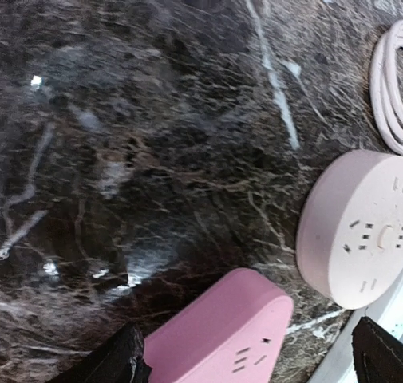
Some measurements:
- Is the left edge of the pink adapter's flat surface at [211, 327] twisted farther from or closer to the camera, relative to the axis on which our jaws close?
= Farther from the camera.
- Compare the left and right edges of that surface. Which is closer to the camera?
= The right edge.
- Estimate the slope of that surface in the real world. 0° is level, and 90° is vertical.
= 76°.
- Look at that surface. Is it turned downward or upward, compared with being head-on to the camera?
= Upward.
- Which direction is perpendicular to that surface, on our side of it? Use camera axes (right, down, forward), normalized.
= x=-0.30, y=-0.77, z=-0.56
